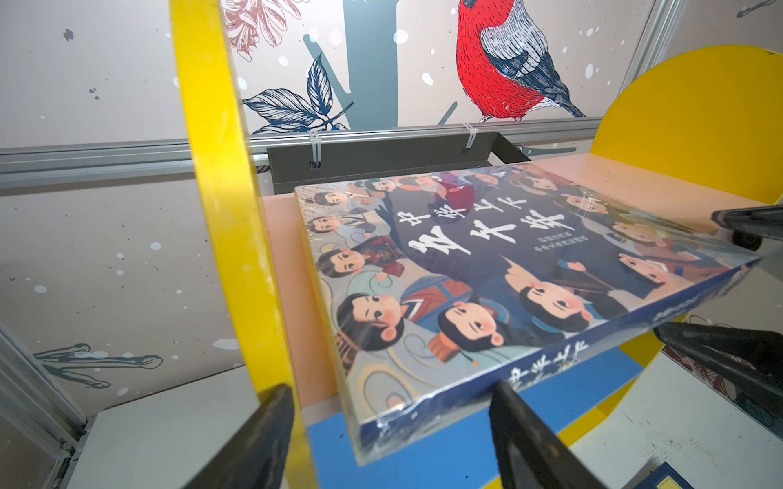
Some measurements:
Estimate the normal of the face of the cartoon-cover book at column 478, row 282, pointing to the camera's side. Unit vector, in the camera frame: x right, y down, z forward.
(0.05, -0.85, -0.53)
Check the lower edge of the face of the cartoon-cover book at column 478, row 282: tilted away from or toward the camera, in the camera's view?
toward
